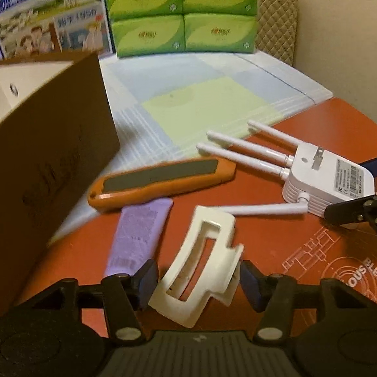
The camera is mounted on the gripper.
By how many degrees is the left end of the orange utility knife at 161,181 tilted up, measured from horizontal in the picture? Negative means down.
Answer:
-12
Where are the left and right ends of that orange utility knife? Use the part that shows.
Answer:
87,198 and 235,166
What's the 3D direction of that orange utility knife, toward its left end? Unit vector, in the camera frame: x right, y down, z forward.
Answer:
(-0.95, 0.21, -0.22)
